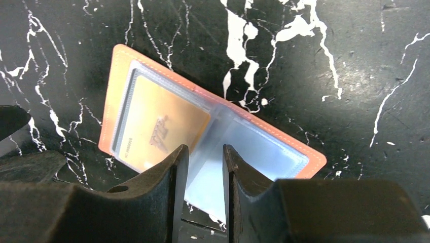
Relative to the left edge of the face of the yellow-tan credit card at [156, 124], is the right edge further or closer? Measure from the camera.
Closer.

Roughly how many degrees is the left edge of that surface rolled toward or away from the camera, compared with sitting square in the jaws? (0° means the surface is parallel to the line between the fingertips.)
16 degrees away.

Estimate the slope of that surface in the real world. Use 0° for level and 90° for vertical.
3 degrees.

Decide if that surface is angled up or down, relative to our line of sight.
Down.

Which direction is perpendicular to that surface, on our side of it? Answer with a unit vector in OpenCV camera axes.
x=-0.26, y=0.44, z=-0.86

